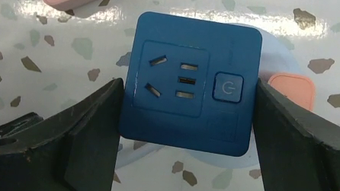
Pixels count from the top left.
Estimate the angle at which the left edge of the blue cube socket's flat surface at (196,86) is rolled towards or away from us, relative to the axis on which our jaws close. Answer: 0°
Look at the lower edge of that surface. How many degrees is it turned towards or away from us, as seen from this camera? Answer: 2° away
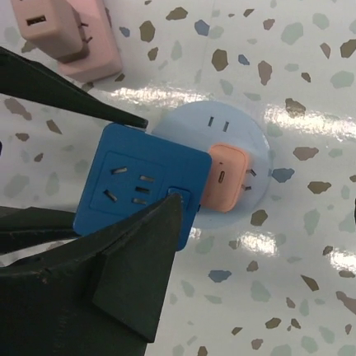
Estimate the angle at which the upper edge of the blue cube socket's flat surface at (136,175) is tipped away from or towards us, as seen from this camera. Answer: 7° towards
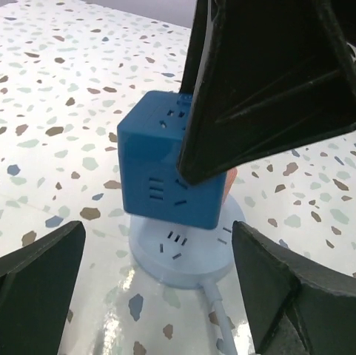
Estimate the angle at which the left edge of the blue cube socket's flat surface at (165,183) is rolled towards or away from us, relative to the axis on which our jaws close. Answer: 12° away
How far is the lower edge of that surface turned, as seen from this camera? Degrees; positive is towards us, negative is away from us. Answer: -33
